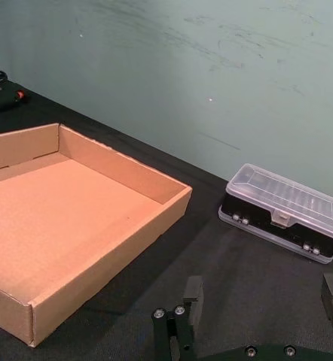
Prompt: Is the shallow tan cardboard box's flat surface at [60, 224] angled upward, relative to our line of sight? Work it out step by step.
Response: Normal (right, down, forward): x=0.19, y=-0.85, z=-0.50
Result: Yes

